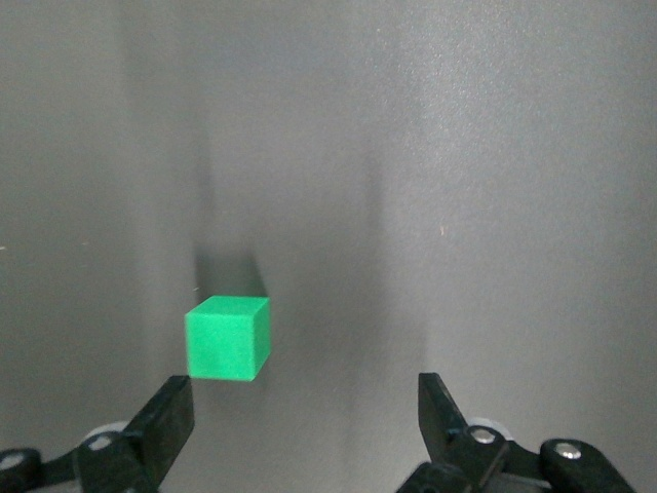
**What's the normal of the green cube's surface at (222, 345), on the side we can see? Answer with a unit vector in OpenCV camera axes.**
(-0.05, 0.07, -1.00)

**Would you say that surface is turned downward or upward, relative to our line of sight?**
Down

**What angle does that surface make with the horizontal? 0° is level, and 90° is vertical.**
4 deg

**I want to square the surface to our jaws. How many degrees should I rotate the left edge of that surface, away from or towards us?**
Turn it 2 deg towards us

